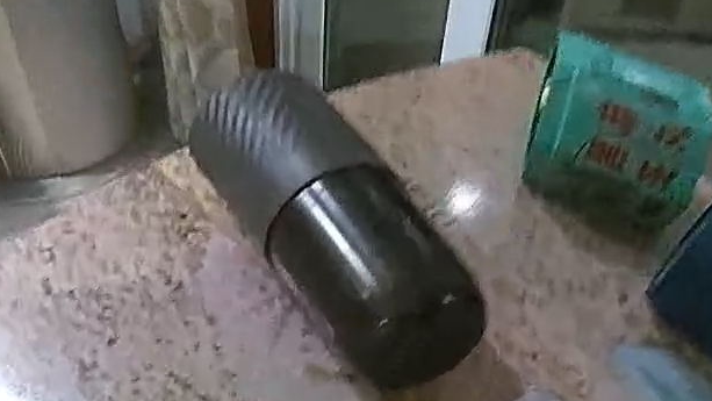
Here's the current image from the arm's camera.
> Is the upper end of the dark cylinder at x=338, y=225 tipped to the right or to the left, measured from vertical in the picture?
To the left.
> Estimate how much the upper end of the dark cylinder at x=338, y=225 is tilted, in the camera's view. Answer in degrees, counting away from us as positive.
36
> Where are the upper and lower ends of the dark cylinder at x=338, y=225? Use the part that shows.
x=227, y=86 and x=439, y=375
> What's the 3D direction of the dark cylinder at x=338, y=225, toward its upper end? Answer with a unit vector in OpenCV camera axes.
x=-0.47, y=-0.68, z=0.56
